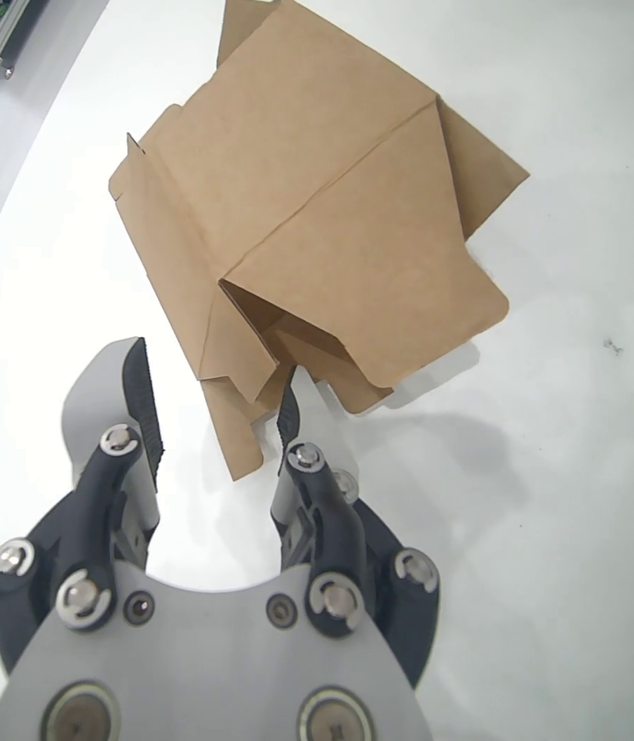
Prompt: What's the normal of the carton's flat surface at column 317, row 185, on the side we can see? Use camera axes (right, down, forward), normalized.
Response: (-0.23, -0.08, -0.97)

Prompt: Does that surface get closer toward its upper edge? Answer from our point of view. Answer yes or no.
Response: No.

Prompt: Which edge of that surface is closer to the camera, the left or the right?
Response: The right edge.

